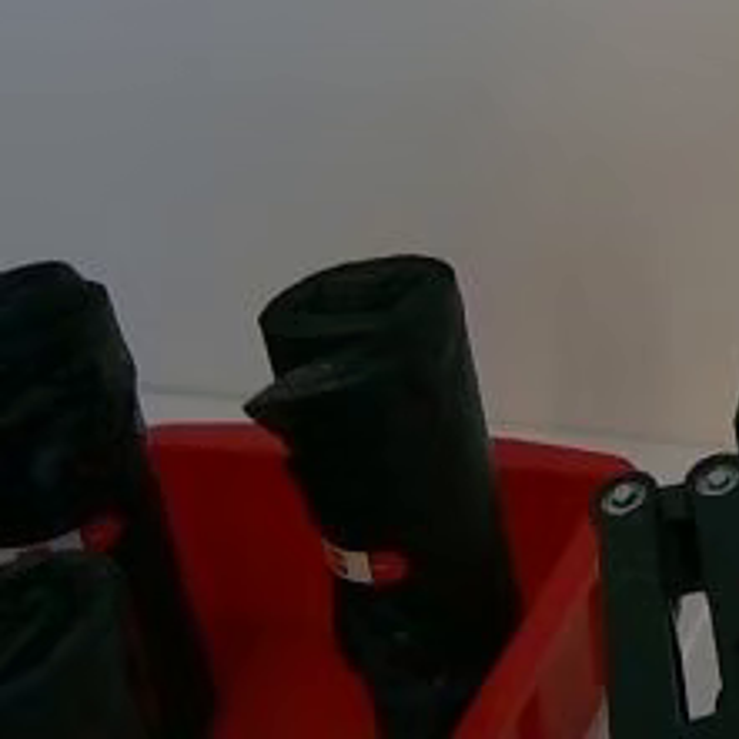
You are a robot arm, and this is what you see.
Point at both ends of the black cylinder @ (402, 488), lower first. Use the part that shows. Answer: (447, 735) and (361, 261)
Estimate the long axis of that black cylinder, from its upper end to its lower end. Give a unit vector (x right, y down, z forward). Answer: (0.20, 0.84, 0.51)
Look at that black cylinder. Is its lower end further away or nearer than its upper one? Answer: further away
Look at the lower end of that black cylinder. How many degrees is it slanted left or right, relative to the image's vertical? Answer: 10 degrees right
